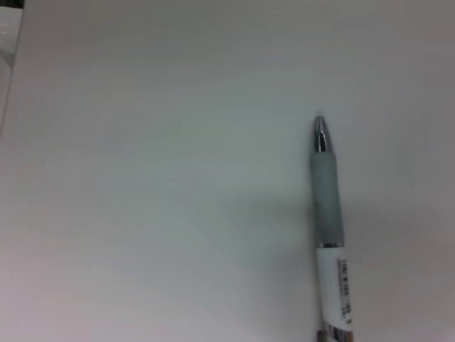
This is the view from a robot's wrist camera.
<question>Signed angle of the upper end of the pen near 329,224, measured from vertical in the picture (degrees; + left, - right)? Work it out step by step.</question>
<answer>Ends: upper 320,116; lower 338,341
Result: 5</answer>
